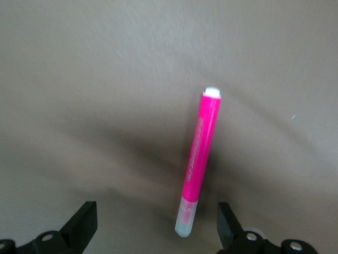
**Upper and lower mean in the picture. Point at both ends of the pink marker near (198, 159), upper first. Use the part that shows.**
(214, 87) and (181, 236)

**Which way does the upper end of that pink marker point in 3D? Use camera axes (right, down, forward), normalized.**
[0.17, -0.96, -0.23]

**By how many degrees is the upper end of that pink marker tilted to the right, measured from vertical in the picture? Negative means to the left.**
12

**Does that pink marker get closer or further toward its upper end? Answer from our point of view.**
closer

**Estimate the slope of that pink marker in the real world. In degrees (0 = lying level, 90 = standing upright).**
1°

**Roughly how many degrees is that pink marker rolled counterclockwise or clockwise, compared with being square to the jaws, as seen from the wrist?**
11° CW

